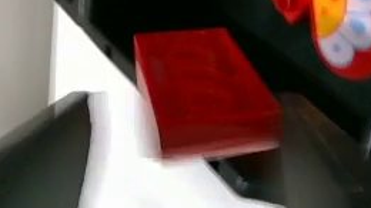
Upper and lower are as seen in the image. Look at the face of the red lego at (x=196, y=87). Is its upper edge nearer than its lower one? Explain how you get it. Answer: Normal (right, down, forward): [-0.05, -0.83, -0.55]
Result: No
